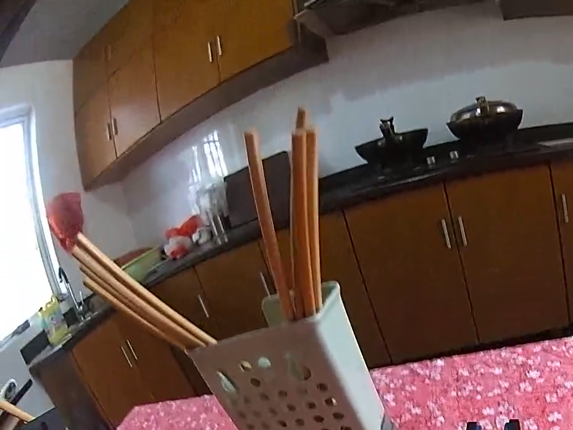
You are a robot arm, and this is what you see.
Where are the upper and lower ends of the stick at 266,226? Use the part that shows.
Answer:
250,130 and 291,320
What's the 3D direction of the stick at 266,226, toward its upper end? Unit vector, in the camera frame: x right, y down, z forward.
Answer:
(-0.18, -0.85, -0.49)
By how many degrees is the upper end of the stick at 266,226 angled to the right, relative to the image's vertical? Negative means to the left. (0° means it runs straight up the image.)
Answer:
-12
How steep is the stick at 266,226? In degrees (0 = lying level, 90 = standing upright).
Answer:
63°
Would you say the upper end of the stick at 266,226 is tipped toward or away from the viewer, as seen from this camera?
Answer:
toward the viewer
